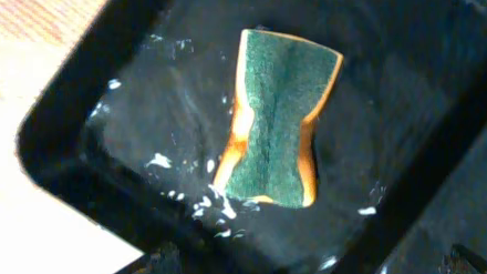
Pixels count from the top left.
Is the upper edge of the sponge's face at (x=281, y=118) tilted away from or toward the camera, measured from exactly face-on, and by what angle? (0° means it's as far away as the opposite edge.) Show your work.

Normal (right, down, forward): x=-0.18, y=0.13, z=-0.97
Result: Toward by 5 degrees

